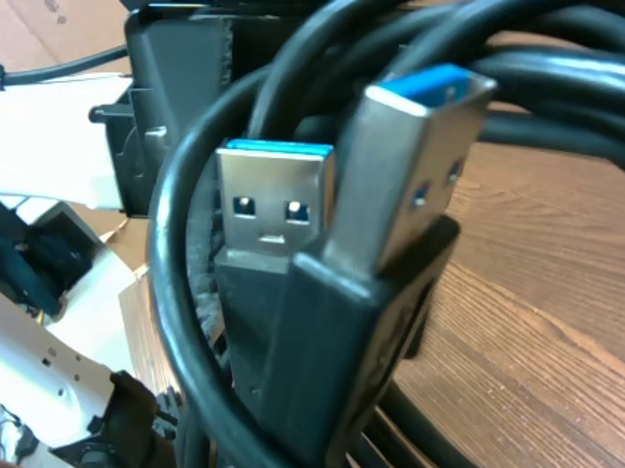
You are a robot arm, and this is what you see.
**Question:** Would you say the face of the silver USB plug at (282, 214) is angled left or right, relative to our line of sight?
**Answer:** Left

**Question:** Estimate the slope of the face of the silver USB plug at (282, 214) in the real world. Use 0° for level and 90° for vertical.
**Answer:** 76°

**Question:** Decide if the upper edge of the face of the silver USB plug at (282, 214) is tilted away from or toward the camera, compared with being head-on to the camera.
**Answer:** Toward

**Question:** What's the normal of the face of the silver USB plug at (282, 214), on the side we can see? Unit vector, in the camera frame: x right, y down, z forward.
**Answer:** [-0.18, 0.42, -0.89]

